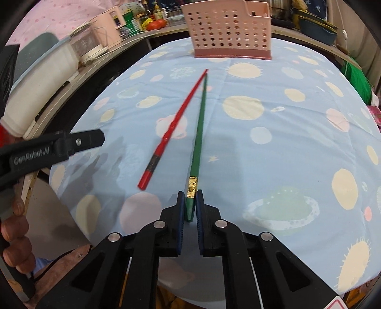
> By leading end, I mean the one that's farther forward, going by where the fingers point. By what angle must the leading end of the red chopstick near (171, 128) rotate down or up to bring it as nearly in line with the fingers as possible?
turn it down by 47°
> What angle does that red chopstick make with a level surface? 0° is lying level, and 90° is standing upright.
1°
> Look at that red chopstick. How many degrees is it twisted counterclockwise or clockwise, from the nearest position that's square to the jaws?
clockwise by 25°
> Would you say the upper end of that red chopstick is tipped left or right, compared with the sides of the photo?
right
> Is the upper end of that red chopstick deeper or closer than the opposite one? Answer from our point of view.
deeper
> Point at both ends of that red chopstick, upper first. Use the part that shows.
(207, 69) and (140, 190)
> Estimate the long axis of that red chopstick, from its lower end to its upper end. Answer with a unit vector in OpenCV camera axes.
x=0.33, y=-0.82, z=0.47
